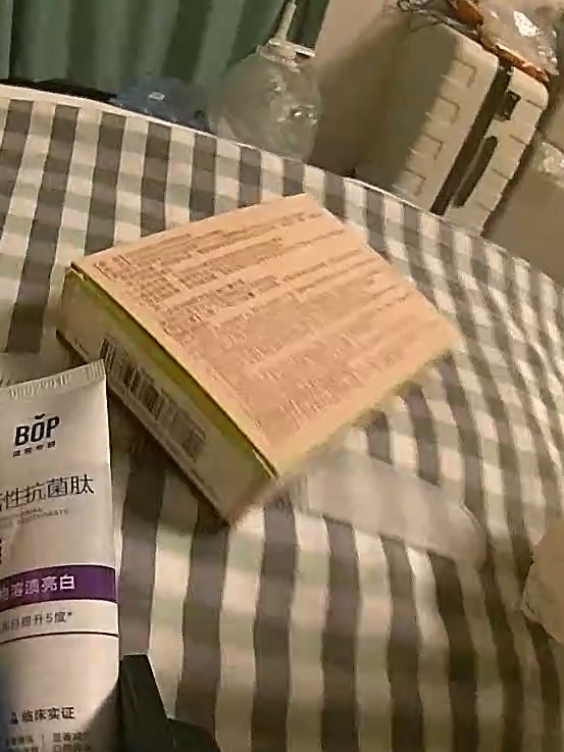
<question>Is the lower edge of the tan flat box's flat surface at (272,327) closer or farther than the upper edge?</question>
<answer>Closer.</answer>
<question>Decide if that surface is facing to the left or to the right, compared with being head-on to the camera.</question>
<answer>To the right.</answer>
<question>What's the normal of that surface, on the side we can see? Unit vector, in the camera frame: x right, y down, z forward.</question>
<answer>x=0.37, y=-0.64, z=-0.67</answer>
